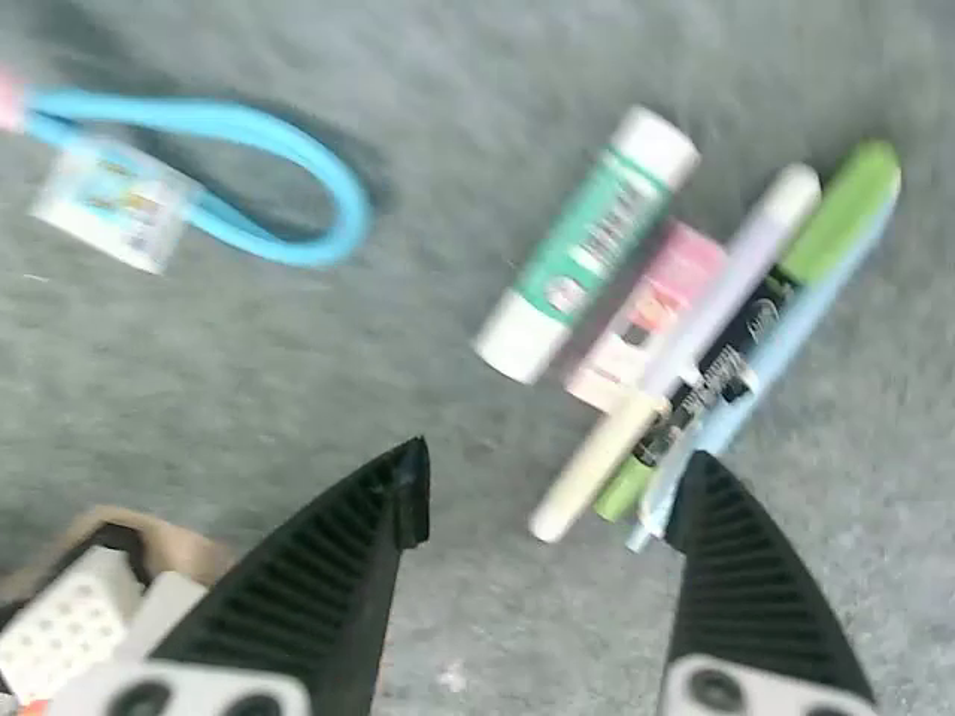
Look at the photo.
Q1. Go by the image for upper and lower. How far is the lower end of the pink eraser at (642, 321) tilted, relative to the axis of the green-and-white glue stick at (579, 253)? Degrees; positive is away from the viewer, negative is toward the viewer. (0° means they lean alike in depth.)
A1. -2

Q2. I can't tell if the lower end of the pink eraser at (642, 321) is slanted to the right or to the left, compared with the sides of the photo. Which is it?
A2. to the left

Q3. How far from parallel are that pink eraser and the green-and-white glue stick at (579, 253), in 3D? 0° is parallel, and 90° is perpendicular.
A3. 2°

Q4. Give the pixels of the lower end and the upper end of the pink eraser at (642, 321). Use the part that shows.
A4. (581, 401) and (707, 235)

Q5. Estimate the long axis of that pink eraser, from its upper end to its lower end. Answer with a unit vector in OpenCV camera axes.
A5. x=-0.57, y=0.80, z=0.20

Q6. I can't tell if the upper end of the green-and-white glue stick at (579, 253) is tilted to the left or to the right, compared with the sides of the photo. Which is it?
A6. to the right

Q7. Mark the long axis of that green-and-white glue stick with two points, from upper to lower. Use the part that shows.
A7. (670, 123) and (497, 371)

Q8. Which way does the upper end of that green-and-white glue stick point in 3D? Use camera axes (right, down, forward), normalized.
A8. x=0.55, y=-0.80, z=-0.24

